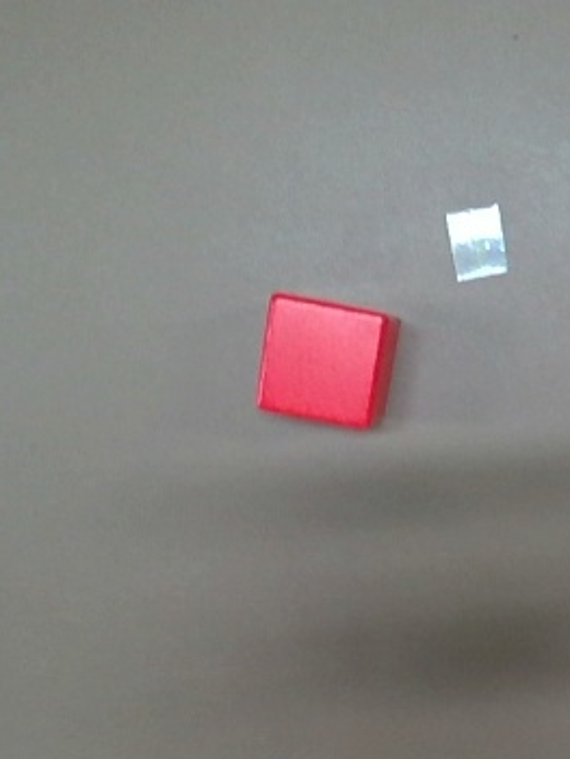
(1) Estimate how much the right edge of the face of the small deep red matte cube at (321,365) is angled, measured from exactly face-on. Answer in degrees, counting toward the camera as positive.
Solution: 10
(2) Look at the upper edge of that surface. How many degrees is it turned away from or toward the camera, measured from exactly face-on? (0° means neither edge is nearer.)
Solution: 5° toward
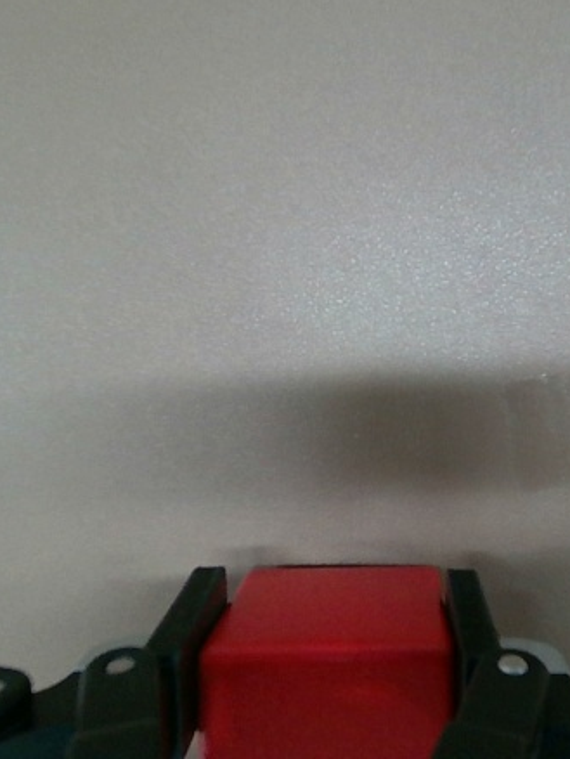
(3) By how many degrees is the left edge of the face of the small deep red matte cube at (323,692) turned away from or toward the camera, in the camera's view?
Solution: 3° away
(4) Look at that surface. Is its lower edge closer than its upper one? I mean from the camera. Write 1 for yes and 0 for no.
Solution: 0
